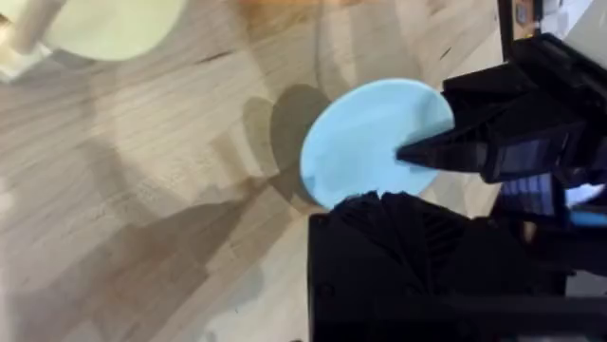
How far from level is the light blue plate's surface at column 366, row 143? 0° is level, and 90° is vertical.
48°
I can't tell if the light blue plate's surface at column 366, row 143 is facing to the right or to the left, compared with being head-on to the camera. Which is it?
right
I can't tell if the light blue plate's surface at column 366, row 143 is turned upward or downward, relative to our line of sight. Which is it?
down
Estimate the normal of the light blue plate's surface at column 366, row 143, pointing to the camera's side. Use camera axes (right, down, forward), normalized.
x=0.20, y=0.64, z=-0.74
